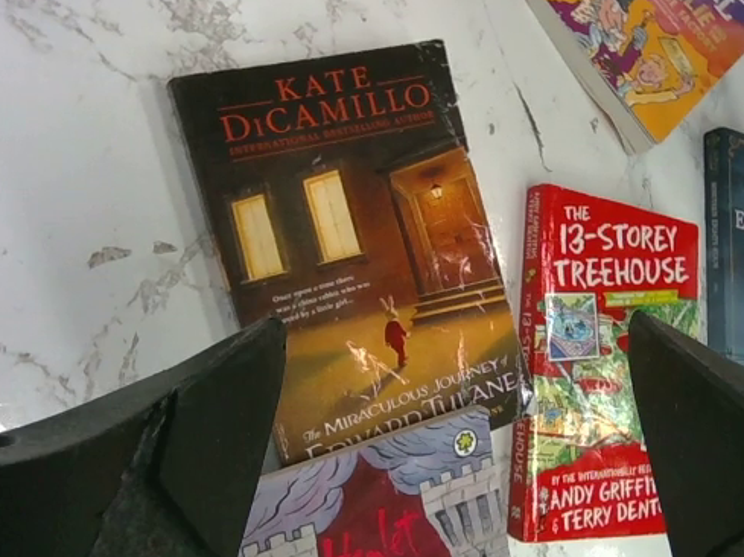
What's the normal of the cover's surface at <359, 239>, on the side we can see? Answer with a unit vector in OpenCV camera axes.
x=0.24, y=-0.04, z=-0.97
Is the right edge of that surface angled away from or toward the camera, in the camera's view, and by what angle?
Away by 13°
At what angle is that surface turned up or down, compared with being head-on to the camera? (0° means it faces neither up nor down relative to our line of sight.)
Up by 6°
